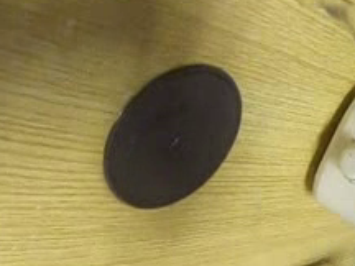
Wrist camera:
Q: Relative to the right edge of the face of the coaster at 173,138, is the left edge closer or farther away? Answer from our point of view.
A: closer
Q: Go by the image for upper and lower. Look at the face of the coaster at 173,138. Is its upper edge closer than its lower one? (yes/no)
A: yes
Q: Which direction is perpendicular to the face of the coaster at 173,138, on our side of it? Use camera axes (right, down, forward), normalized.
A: x=0.59, y=0.48, z=-0.65
